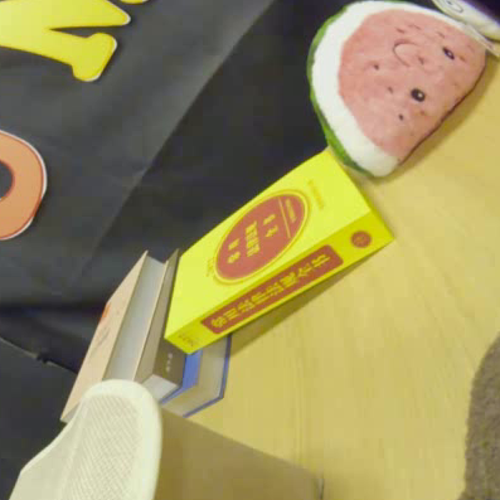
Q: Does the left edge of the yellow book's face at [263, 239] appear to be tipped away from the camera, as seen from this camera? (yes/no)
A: Yes
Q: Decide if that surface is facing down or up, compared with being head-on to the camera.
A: Up
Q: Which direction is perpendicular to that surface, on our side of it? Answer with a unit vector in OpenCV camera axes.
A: x=-0.66, y=-0.60, z=-0.44
